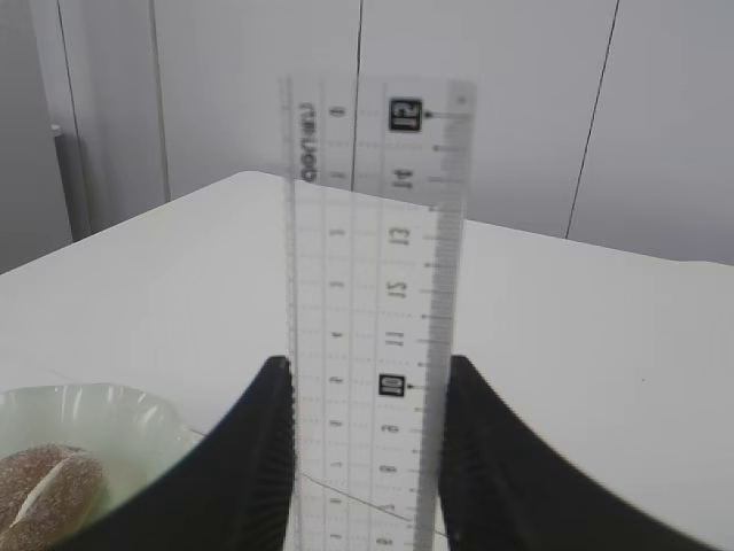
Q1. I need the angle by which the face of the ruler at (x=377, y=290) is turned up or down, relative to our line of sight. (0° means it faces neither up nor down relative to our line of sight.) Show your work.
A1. Normal (right, down, forward): [-0.10, 0.42, -0.90]
Result: 26° down

